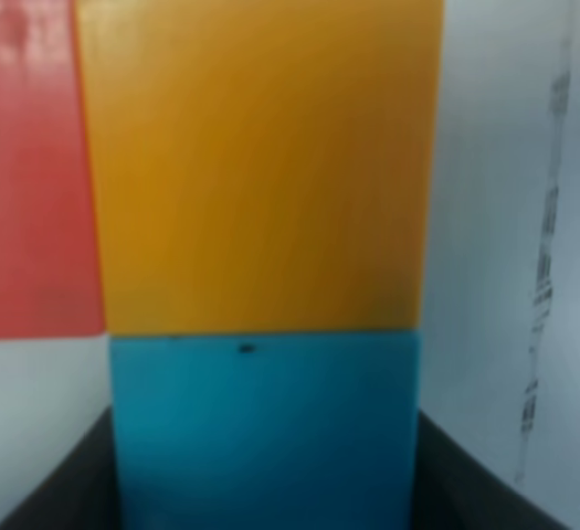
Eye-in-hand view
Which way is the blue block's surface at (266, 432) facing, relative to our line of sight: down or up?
Down.
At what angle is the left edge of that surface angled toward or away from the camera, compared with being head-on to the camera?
4 degrees toward the camera.
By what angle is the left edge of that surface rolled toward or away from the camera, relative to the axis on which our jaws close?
2 degrees away from the camera.
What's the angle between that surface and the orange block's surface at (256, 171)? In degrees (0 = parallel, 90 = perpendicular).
2 degrees.
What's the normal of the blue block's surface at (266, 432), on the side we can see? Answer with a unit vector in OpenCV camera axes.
(0.09, 0.29, -0.95)
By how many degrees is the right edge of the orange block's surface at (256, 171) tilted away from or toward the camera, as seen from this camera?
4 degrees away from the camera.
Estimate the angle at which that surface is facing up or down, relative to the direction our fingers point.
7 degrees up.
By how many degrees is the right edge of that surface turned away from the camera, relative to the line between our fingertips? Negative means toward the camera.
-1
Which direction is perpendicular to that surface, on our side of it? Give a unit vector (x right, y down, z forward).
(0.11, 0.27, -0.96)
